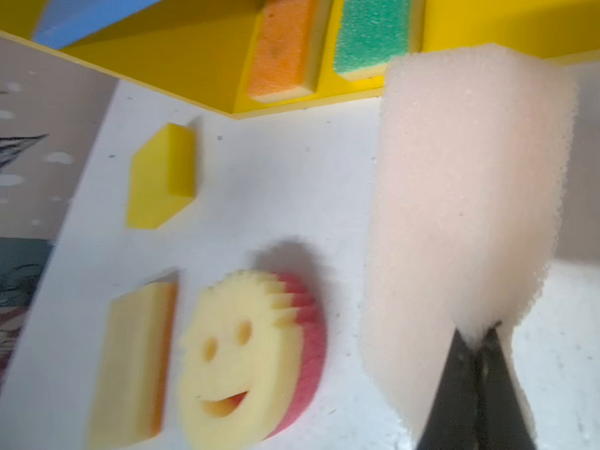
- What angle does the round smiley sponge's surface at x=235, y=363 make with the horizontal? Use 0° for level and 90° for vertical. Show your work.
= Normal (right, down, forward): (-0.77, -0.13, -0.62)
Up: (-0.78, -0.13, -0.62)
Result: 1 deg.
